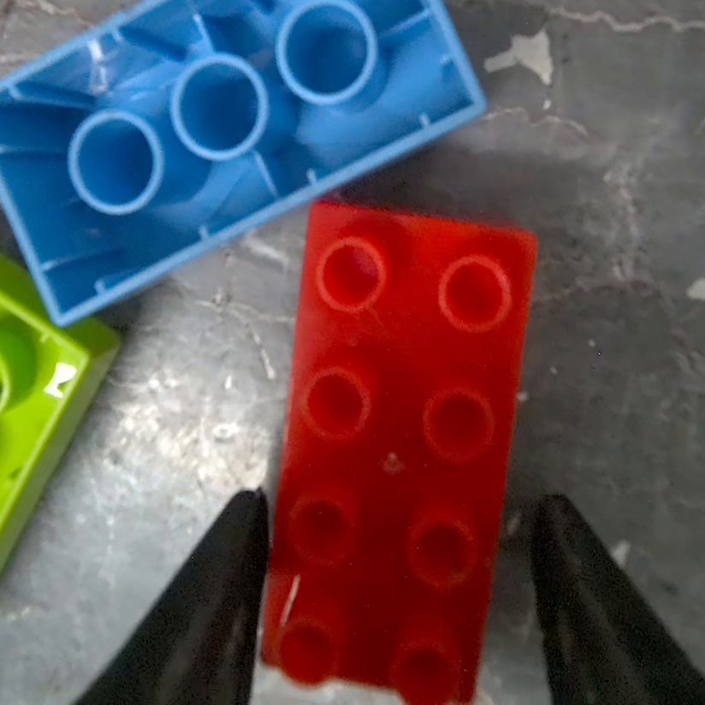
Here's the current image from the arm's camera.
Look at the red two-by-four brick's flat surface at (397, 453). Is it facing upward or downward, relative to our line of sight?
down
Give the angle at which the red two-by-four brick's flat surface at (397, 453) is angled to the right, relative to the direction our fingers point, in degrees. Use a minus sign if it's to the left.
-6
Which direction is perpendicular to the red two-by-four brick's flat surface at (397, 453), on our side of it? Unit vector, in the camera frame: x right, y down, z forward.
x=-0.17, y=0.28, z=-0.95
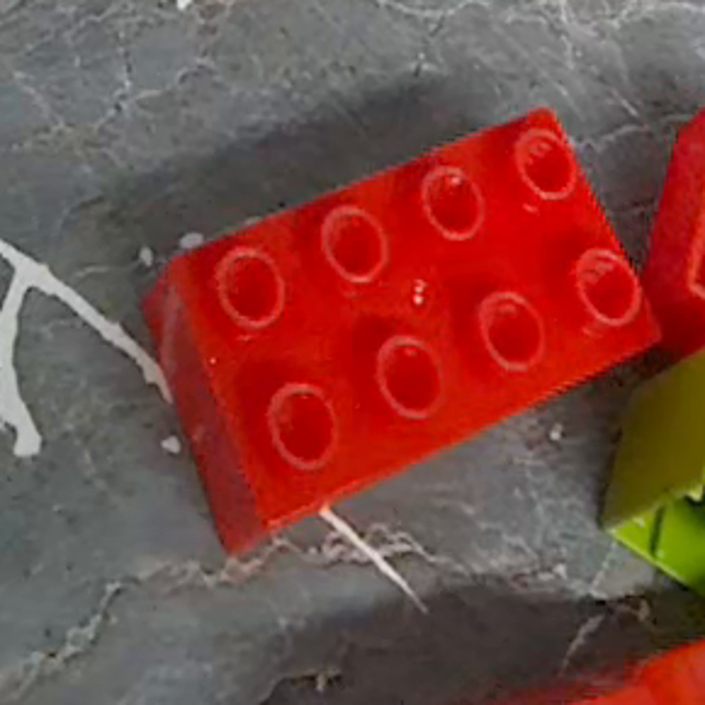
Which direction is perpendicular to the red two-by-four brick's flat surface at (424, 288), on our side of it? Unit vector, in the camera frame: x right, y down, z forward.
x=0.33, y=-0.25, z=-0.91
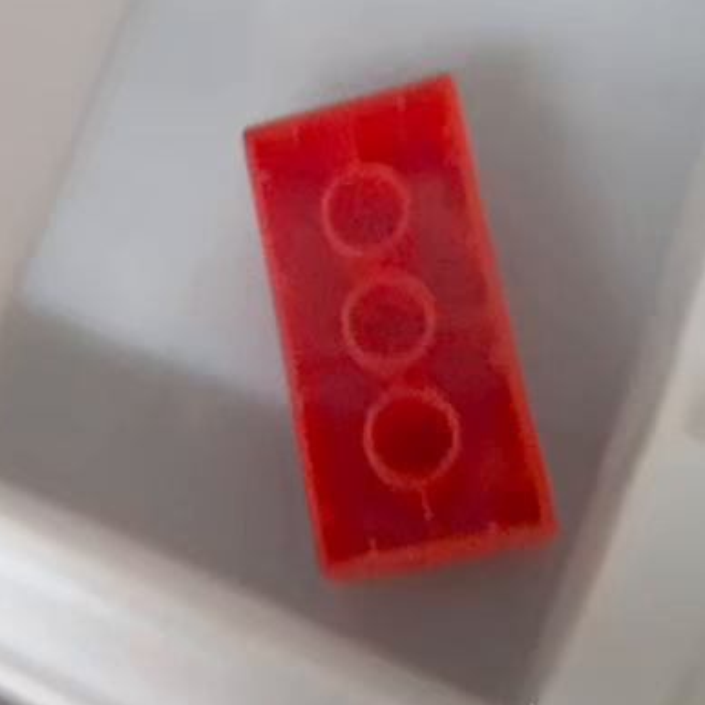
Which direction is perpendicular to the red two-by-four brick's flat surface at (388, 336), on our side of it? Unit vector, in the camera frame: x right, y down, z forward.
x=-0.16, y=-0.21, z=-0.96
